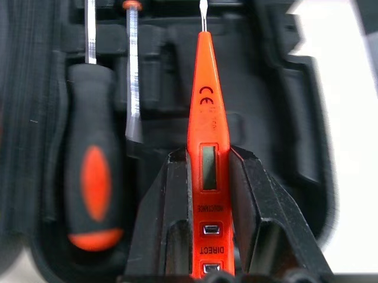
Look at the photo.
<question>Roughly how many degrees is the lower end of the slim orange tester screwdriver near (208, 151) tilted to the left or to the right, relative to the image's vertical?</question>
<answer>2 deg right</answer>
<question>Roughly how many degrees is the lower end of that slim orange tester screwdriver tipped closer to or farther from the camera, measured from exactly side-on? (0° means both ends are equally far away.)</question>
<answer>7 deg closer</answer>
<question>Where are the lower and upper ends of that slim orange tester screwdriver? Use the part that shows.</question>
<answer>(213, 278) and (203, 29)</answer>
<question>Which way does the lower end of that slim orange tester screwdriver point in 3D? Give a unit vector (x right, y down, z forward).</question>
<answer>x=0.03, y=0.99, z=-0.14</answer>
